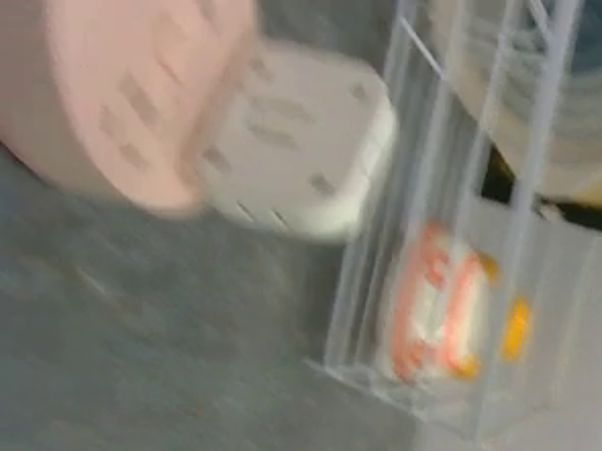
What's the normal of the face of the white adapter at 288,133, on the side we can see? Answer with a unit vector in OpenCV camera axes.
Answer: (-0.27, -0.54, -0.80)
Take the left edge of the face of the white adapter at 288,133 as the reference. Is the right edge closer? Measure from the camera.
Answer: yep
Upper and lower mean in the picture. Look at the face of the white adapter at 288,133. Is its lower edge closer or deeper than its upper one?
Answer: closer
